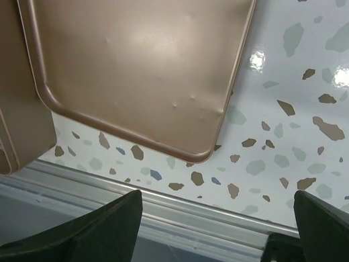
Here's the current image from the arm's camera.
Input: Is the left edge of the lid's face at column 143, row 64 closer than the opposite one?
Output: no
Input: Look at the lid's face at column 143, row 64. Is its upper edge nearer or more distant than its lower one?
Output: nearer
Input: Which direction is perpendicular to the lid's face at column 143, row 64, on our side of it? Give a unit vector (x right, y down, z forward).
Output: (-0.39, 0.46, -0.80)
